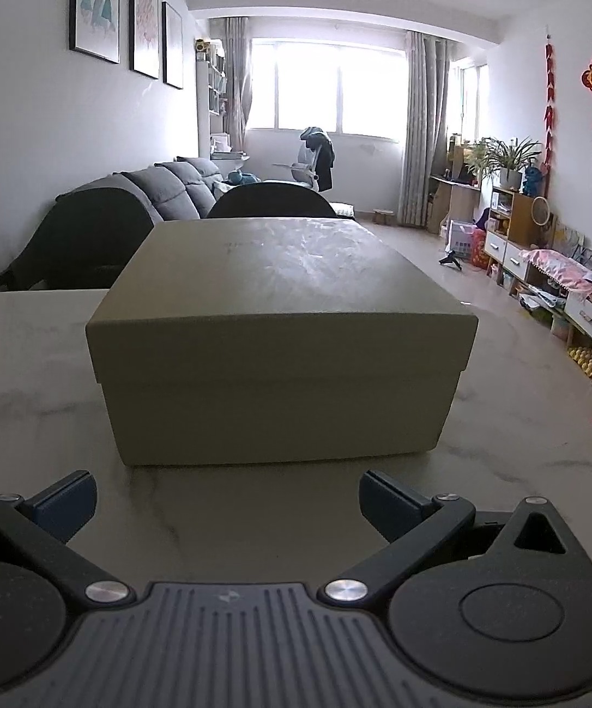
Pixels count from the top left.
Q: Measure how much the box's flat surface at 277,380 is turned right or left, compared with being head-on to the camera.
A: 10° right
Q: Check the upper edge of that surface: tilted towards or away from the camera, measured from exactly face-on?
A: Towards
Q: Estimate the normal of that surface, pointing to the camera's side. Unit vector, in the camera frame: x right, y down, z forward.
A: (0.19, 0.48, -0.86)
